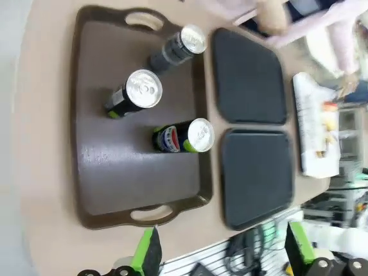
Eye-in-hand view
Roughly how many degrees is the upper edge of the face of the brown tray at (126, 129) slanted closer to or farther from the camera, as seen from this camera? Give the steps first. Normal (right, down, forward): x=0.57, y=-0.06, z=-0.82
Result: 6° farther
